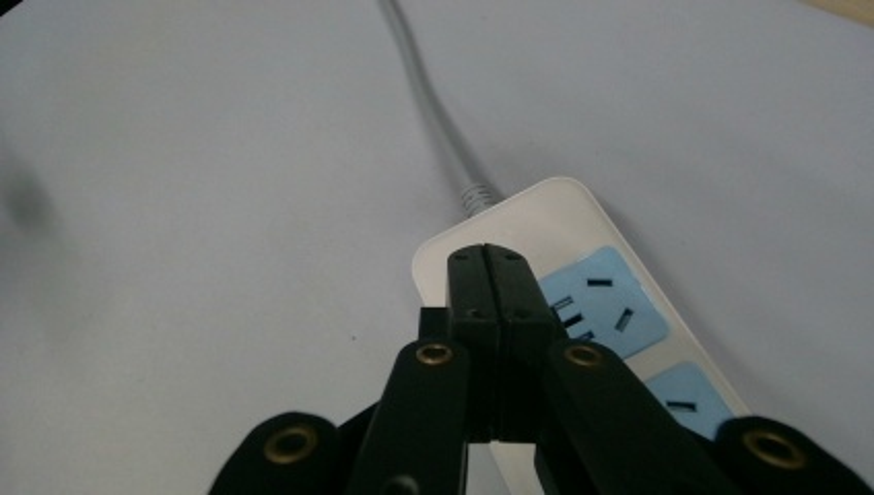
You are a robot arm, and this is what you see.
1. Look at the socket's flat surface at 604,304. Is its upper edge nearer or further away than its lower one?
further away
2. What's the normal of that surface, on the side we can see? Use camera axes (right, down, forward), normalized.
(-0.23, -0.37, -0.90)
